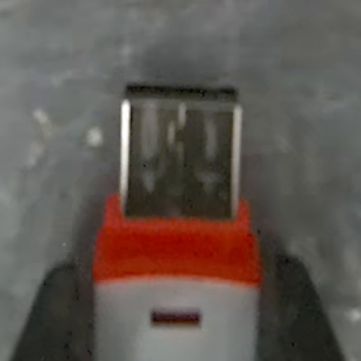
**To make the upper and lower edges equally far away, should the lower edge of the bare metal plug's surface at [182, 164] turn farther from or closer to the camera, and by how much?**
turn it closer to the camera by 20 deg

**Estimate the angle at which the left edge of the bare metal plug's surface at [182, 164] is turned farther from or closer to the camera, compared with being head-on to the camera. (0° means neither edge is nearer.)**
farther from the camera by 1 deg

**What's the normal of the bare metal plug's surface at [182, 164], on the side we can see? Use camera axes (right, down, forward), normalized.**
(-0.02, 0.36, -0.93)

